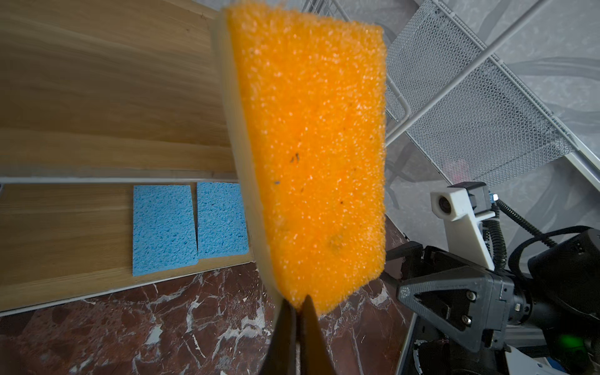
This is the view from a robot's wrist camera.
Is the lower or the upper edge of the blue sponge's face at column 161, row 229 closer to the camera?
The lower edge.
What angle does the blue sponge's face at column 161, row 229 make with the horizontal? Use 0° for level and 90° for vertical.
1°.
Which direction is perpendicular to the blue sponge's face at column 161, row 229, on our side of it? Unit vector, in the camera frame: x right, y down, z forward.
(0.49, -0.49, -0.72)
